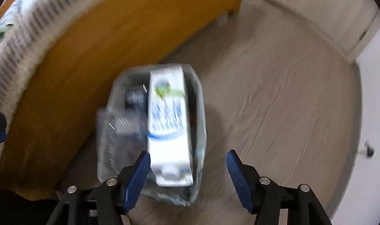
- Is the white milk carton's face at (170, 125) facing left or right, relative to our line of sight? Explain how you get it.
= Normal (right, down, forward): [-0.09, -0.38, -0.92]
Result: Left.
